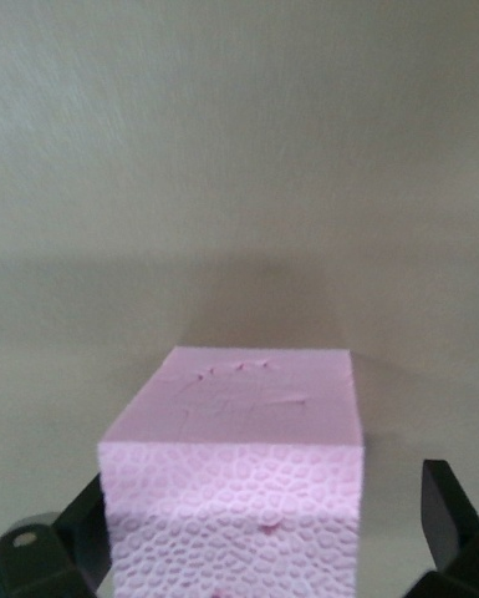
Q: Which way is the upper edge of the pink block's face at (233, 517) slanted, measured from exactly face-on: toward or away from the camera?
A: toward
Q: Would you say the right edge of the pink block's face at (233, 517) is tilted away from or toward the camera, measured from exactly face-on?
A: toward
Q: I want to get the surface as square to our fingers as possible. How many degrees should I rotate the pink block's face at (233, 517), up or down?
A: turn it up by 9 deg
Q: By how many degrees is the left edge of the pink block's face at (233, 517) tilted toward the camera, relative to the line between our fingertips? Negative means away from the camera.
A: -2
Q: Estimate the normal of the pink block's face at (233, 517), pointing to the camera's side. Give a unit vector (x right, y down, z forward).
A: [-0.17, 0.23, -0.96]
